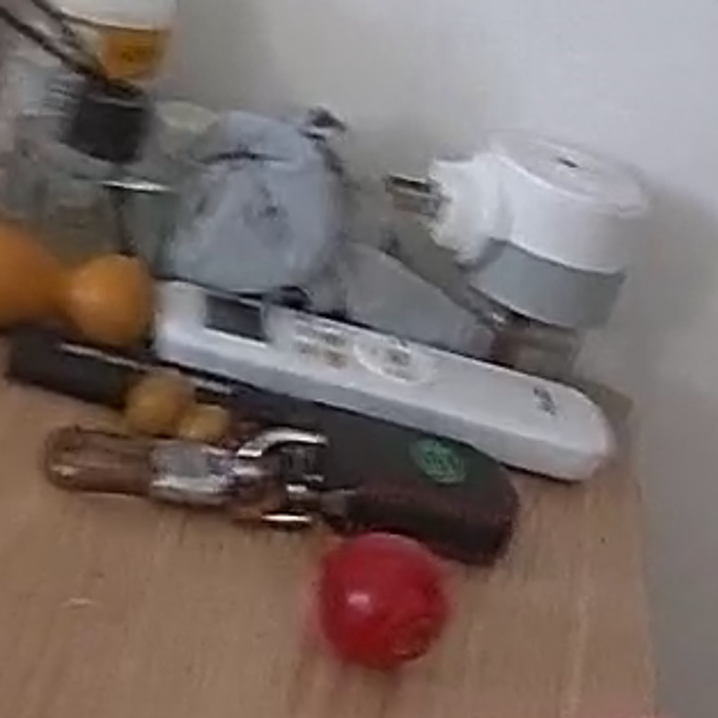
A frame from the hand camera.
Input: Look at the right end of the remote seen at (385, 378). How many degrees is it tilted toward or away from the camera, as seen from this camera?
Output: 16° away
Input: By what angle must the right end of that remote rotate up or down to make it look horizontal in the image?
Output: turn it 16° up
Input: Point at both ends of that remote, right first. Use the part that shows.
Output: (613, 445) and (154, 314)
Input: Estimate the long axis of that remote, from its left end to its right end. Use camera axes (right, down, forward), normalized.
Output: x=0.93, y=0.26, z=0.26
